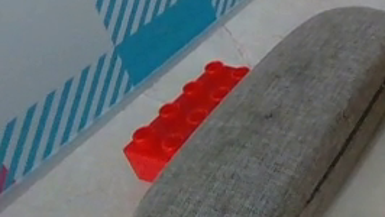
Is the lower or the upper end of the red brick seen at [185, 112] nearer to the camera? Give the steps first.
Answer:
Ends: upper [238, 58]; lower [128, 170]
Axis, lower to upper (right, down, forward): x=0.60, y=-0.66, z=0.45
Result: lower
